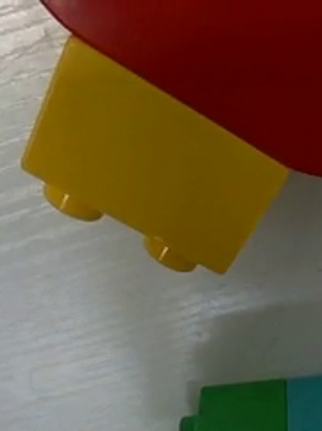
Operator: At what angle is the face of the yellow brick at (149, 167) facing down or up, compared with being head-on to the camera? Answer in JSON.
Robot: {"direction": "down", "degrees": 20}
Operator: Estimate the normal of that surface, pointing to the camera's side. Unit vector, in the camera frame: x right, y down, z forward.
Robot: (-0.14, 0.39, -0.91)
